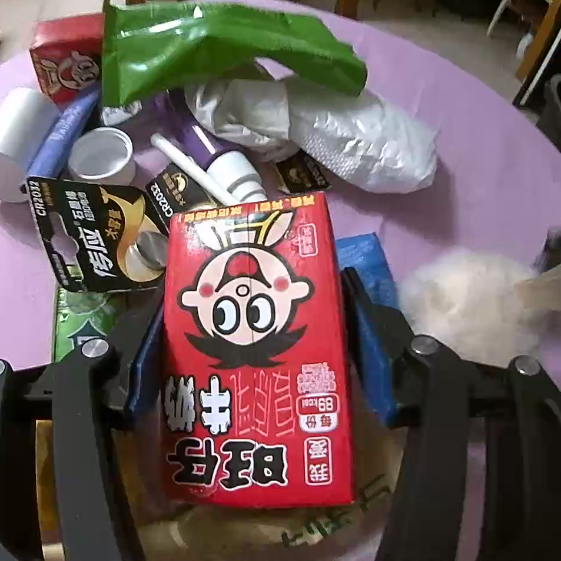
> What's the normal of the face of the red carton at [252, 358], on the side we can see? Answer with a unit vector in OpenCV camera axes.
(-0.18, -0.32, -0.93)
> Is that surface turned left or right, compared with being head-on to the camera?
Left.
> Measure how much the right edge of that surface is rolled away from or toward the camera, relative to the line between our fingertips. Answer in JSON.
{"direction": "toward", "degrees": 14}
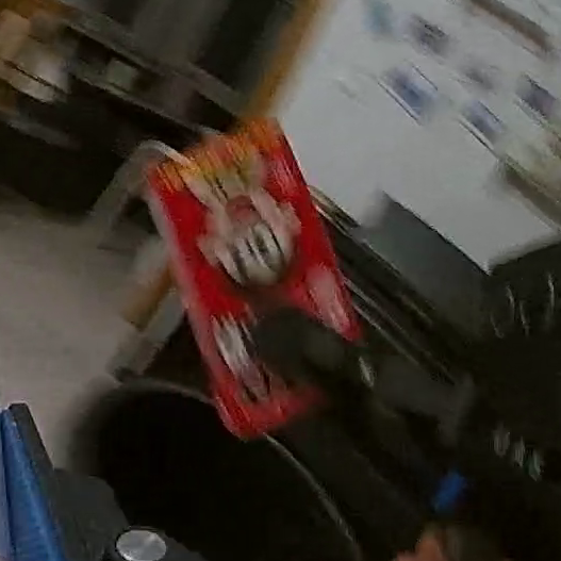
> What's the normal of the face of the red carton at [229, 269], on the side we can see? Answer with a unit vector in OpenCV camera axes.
(-0.06, -0.06, -1.00)
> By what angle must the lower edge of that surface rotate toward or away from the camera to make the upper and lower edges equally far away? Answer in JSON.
{"turn": "away", "degrees": 4}
